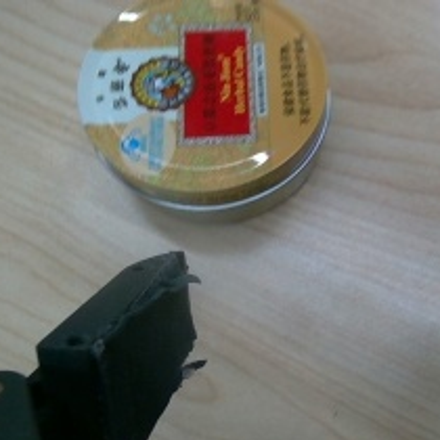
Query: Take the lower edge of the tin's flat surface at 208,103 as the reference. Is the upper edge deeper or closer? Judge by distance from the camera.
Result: Deeper
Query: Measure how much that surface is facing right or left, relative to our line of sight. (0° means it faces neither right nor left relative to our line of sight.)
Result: 13 degrees left
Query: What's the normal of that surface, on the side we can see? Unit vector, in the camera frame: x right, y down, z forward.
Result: (-0.18, -0.36, -0.91)
